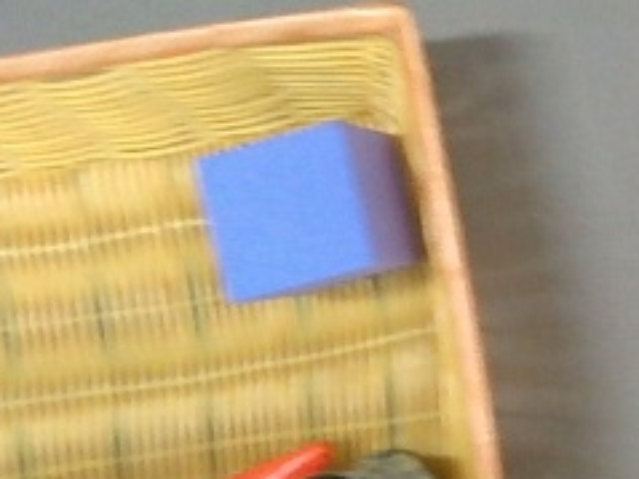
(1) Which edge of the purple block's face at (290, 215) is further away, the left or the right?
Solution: The left edge.
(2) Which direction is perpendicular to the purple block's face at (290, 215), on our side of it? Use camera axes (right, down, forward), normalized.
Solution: (-0.44, -0.01, -0.90)
